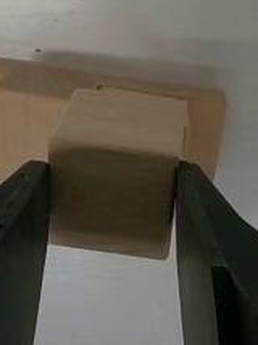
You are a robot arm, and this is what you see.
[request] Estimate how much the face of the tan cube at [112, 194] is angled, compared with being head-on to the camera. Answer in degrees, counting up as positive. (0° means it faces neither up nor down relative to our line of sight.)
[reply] -24
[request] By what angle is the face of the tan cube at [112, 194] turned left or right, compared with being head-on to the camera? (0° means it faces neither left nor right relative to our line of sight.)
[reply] Left by 7 degrees
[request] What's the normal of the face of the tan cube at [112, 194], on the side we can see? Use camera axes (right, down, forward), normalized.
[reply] x=-0.09, y=0.38, z=-0.92
